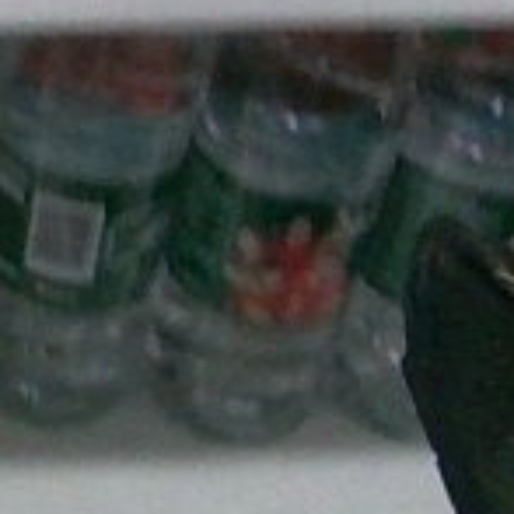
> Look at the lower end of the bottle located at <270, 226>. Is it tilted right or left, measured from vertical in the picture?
left
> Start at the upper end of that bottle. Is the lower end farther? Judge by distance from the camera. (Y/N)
Y
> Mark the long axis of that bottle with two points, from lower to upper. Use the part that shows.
<216, 435> and <323, 20>
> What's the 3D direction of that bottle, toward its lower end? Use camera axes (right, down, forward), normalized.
x=-0.21, y=0.76, z=0.61
